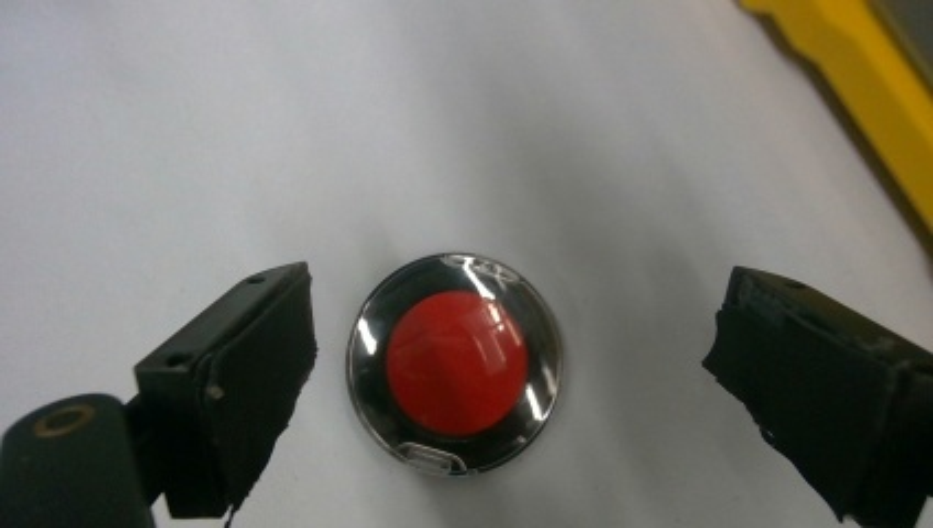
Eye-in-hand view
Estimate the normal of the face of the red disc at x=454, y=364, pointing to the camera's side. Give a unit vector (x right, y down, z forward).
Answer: x=0.06, y=-0.18, z=-0.98
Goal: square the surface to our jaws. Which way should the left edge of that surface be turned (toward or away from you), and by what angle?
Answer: turn it away from me by 3 deg
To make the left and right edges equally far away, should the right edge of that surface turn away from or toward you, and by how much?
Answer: turn it toward me by 2 deg
